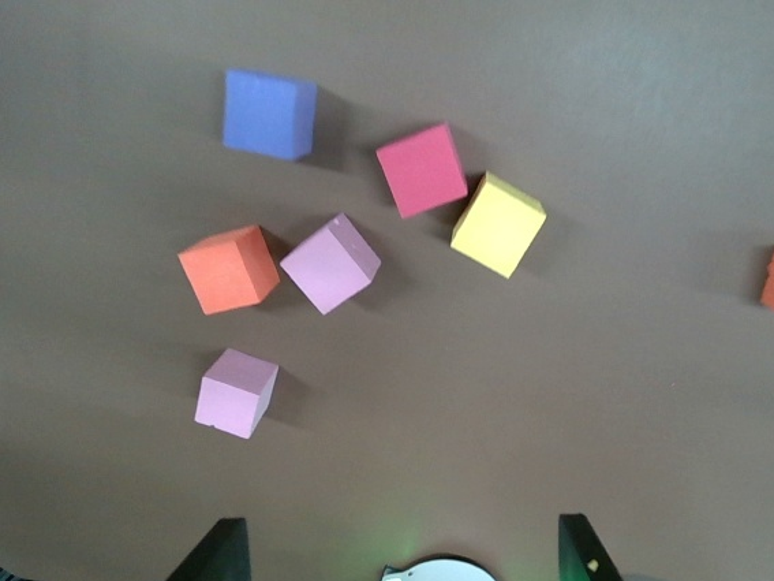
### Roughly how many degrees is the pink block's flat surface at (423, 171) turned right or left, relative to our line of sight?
7 deg left

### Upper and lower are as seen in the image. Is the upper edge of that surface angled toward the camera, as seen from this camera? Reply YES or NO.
YES

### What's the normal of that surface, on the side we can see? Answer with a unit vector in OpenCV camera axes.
x=-0.18, y=0.35, z=-0.92

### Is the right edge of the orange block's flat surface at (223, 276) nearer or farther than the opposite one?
nearer

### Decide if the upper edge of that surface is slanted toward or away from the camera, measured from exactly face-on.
toward the camera

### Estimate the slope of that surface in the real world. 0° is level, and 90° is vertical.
0 deg

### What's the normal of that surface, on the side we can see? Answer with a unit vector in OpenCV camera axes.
x=-0.15, y=0.34, z=-0.93

